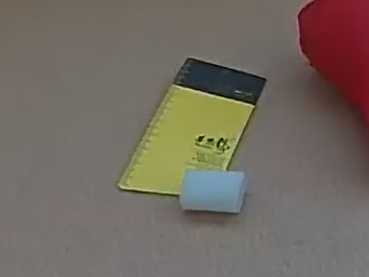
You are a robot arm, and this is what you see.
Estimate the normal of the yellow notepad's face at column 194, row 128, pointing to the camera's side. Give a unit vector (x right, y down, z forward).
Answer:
x=-0.10, y=-0.68, z=-0.72
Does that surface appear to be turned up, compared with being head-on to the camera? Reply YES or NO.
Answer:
YES
